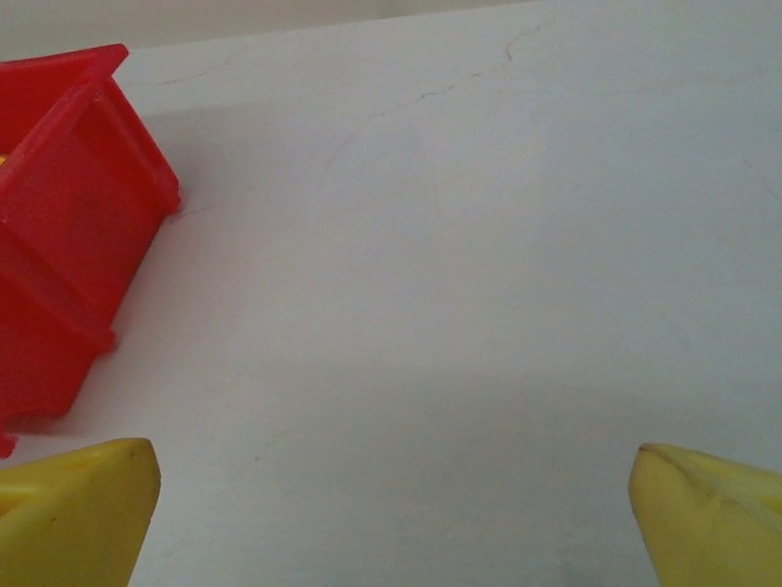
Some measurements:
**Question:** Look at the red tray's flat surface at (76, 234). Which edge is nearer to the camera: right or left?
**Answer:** the left edge

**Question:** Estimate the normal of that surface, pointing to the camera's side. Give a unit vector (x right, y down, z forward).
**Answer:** x=1.00, y=0.01, z=-0.08

